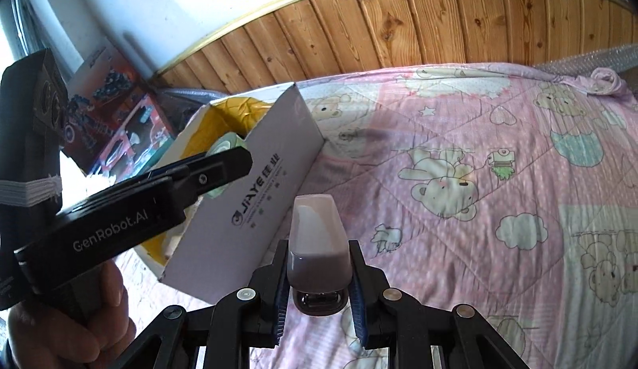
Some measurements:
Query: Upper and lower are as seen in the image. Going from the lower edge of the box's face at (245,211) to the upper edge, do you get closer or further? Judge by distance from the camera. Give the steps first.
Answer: Normal (right, down, forward): (0.84, 0.11, -0.54)
Result: closer
